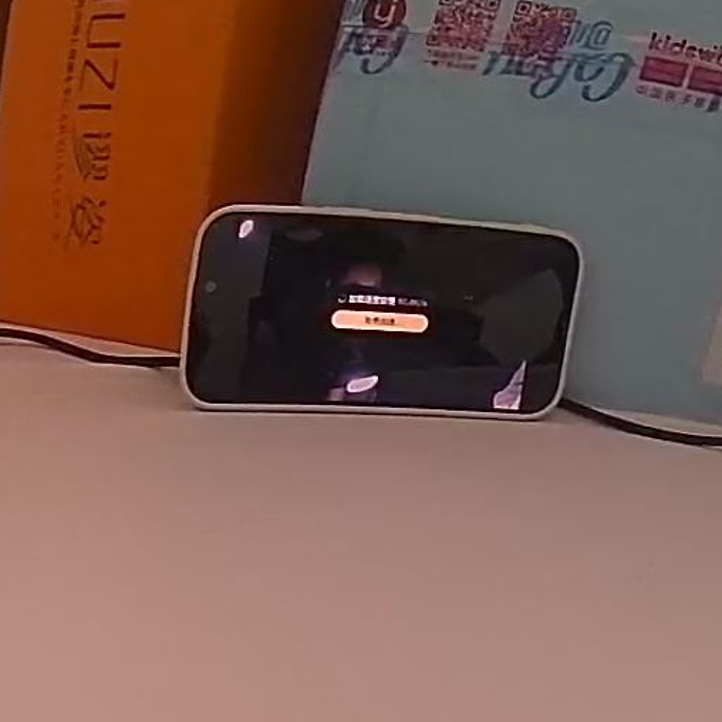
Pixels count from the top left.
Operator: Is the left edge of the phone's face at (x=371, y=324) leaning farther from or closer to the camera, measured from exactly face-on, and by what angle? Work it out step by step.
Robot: Normal (right, down, forward): (0.04, 0.09, -0.99)
Result: 3 deg closer
